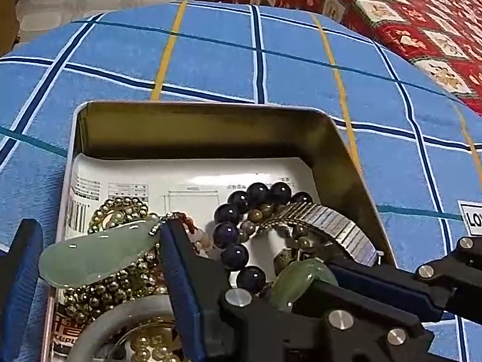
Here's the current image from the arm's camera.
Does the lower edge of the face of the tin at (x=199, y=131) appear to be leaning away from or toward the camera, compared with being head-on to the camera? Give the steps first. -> Normal (right, down, forward): (0.24, 0.73, -0.64)
Result: Away.
